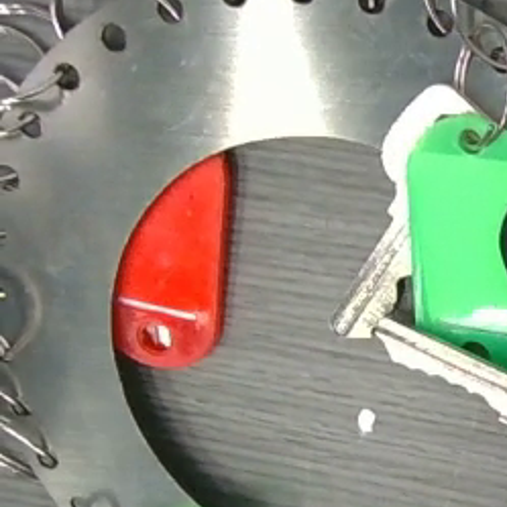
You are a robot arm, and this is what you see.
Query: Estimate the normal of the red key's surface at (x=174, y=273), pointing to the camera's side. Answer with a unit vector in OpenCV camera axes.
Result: x=-0.54, y=0.19, z=-0.82
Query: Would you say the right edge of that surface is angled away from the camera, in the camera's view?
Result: no
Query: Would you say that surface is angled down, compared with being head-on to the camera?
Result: yes
